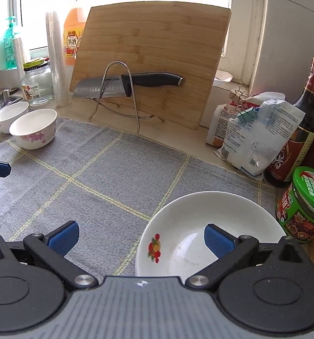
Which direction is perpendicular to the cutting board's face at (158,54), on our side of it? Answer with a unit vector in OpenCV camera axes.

(-0.45, 0.23, -0.86)

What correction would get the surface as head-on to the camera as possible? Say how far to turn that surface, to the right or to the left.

turn it 27 degrees right

